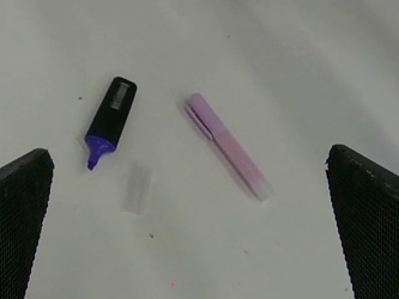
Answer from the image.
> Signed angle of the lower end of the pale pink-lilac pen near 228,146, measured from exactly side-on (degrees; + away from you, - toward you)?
-2
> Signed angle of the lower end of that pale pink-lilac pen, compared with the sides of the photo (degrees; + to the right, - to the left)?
39
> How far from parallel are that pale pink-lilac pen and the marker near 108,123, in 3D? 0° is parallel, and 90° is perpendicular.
59 degrees.
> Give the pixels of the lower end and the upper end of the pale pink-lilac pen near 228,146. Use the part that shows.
269,197 and 188,98
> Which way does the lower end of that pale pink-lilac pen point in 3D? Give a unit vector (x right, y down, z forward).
(0.63, 0.78, -0.08)
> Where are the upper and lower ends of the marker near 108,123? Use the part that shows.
127,80 and 87,168
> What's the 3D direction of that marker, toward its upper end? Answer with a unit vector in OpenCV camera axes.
(0.22, -0.79, 0.57)
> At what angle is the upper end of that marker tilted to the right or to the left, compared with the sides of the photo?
Right by 24 degrees.
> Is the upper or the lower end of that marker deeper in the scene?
Upper.
